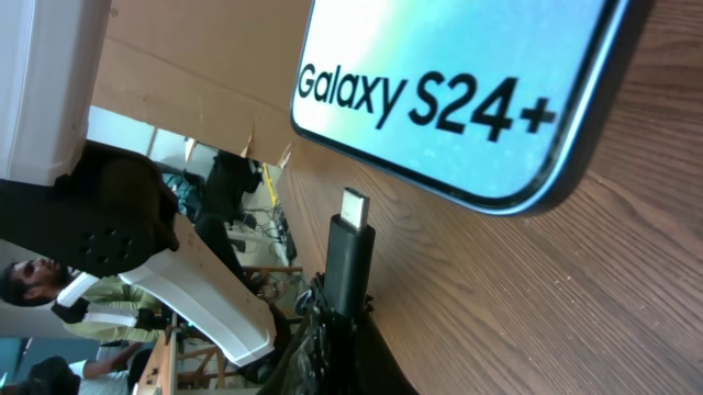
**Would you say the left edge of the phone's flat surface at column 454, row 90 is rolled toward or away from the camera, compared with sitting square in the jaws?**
away from the camera

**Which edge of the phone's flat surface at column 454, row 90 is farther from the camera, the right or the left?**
the left edge

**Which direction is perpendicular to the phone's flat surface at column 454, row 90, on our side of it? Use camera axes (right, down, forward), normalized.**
(-0.75, -0.10, -0.65)

